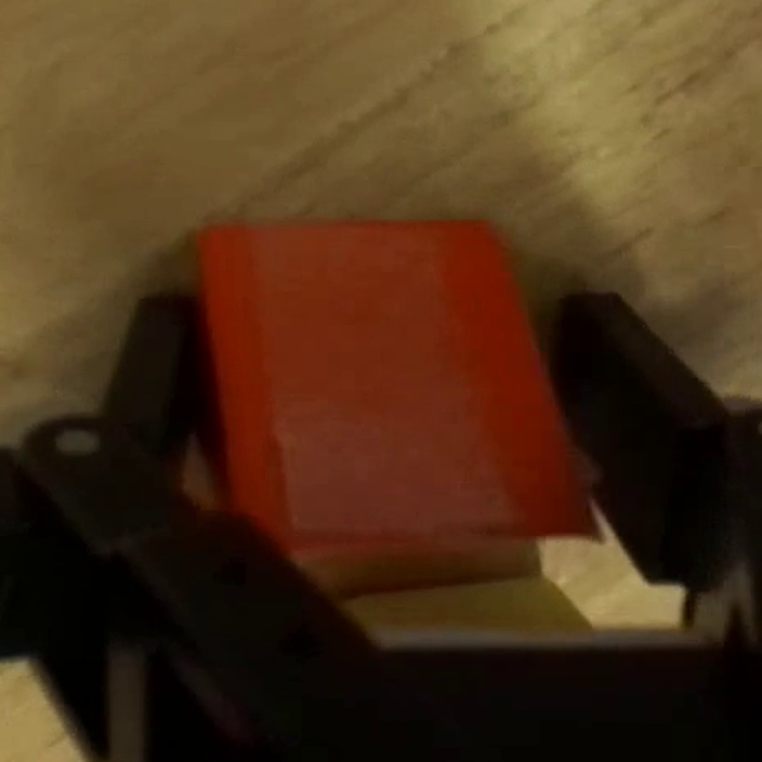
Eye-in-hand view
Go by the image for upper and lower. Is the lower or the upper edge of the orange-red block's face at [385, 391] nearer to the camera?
lower
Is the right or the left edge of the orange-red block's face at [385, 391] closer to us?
left
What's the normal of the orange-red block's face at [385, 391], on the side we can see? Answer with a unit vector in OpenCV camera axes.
(0.20, -0.49, -0.85)
